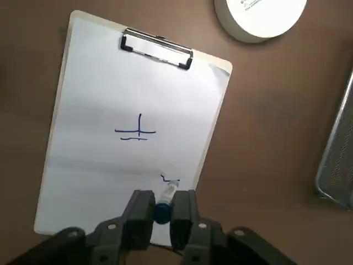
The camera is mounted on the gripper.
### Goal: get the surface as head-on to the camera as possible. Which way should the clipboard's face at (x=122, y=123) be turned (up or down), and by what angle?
Turn it up by 10°.

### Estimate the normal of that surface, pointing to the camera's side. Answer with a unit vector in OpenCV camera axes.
[0.19, 0.22, -0.96]

